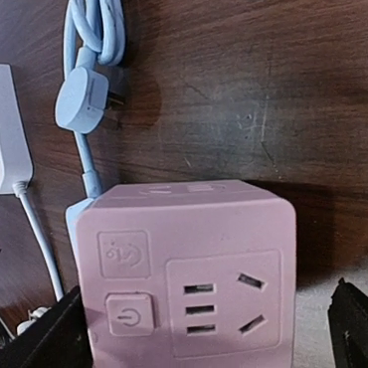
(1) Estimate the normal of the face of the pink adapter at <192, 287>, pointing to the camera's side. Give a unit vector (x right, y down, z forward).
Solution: (0.04, 0.02, -1.00)
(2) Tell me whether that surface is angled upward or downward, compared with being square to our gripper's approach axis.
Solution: up
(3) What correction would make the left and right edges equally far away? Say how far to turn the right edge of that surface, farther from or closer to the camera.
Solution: turn it closer to the camera by 4 degrees
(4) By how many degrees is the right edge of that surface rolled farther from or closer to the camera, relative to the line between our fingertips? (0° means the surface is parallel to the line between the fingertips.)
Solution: farther by 7 degrees
